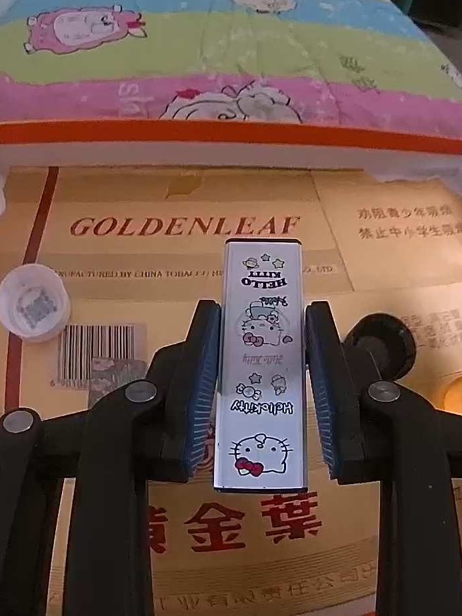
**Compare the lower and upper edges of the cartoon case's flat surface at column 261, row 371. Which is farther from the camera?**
upper

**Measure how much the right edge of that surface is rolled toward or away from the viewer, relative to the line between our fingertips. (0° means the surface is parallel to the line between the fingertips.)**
0 degrees

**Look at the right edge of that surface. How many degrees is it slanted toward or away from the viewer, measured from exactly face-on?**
0 degrees

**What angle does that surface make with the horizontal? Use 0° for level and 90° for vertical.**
12 degrees

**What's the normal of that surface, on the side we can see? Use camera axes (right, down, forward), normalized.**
[-0.06, -0.36, -0.93]

